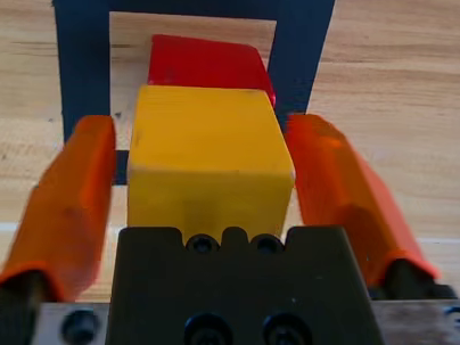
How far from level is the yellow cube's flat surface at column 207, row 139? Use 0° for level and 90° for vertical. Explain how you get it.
Normal (right, down, forward): x=0.11, y=-0.76, z=-0.64
Up: x=0.11, y=0.63, z=-0.77
Result: 88°
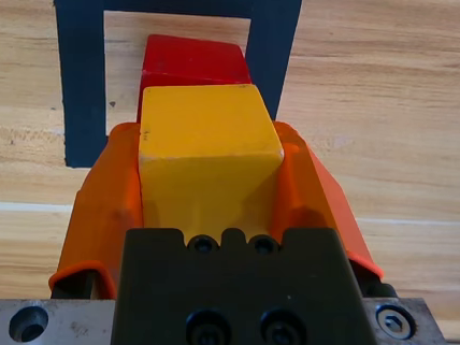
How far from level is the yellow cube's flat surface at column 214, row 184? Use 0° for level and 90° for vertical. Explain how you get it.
Normal (right, down, forward): x=0.11, y=0.63, z=-0.77
Up: x=0.11, y=0.61, z=-0.78
Result: 1°
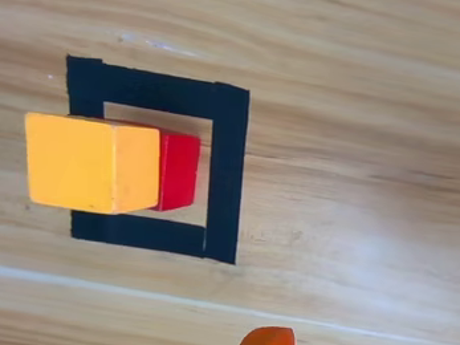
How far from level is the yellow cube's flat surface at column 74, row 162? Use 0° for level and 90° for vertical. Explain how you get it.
Normal (right, down, forward): x=-0.35, y=0.07, z=-0.93
Up: x=-0.34, y=0.06, z=-0.94
Result: 1°
